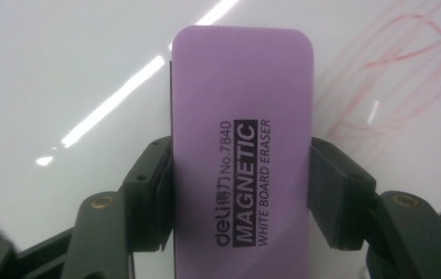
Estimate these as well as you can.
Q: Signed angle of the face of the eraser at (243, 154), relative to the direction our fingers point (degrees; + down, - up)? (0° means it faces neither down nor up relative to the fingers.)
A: -15
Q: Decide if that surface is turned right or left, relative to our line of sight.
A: Right.
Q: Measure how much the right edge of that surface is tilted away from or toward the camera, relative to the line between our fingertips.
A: Away from the camera by 5°.
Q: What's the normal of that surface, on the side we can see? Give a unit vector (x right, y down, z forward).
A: x=0.12, y=0.05, z=-0.99
